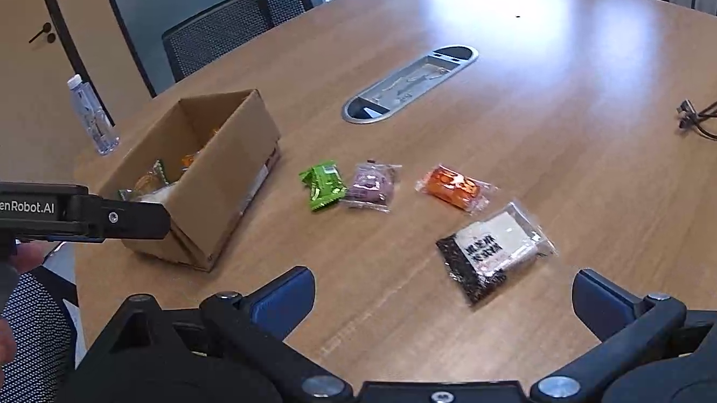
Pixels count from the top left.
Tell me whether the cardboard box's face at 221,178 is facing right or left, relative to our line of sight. right
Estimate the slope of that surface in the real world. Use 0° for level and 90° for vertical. 84 deg
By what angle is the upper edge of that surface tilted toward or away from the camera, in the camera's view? away by 5 deg
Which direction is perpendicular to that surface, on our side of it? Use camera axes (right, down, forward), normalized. x=0.87, y=-0.04, z=-0.49
